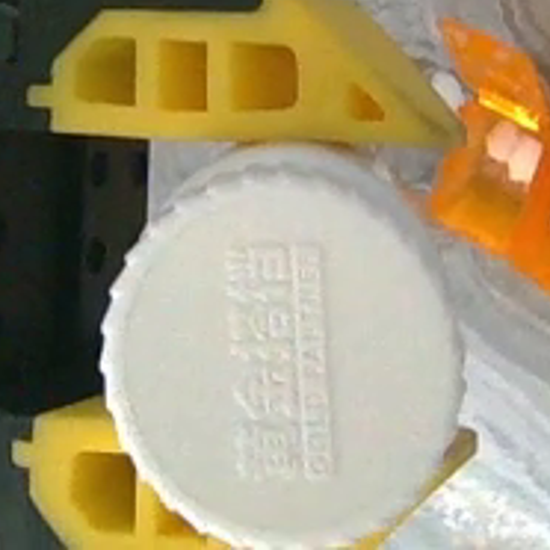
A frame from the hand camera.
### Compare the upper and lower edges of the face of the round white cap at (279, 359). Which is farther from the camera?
Lower

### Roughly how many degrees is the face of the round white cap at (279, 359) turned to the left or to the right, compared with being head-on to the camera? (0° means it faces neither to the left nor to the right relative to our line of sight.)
Left by 1 deg

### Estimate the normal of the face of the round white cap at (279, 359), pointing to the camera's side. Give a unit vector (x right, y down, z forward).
(-0.01, 0.15, -0.99)

